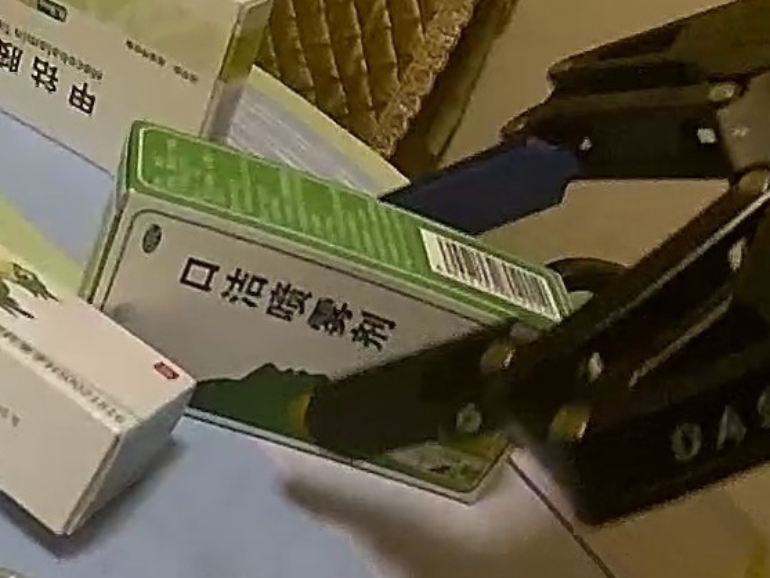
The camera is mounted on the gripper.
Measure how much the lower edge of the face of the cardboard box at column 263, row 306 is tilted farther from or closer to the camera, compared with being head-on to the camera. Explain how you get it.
Normal (right, down, forward): [0.15, 0.55, -0.83]
Result: Farther by 34 degrees

